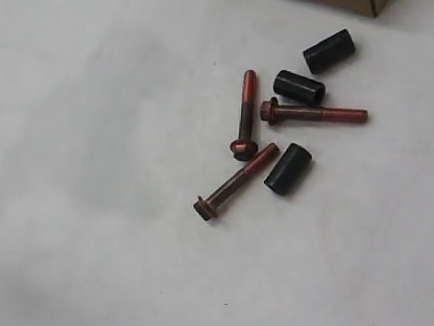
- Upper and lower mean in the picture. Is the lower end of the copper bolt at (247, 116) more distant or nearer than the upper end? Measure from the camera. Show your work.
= Ends: lower (243, 160); upper (251, 70)
Axis, upper to lower (right, down, forward): x=-0.10, y=0.86, z=-0.50
Result: Nearer
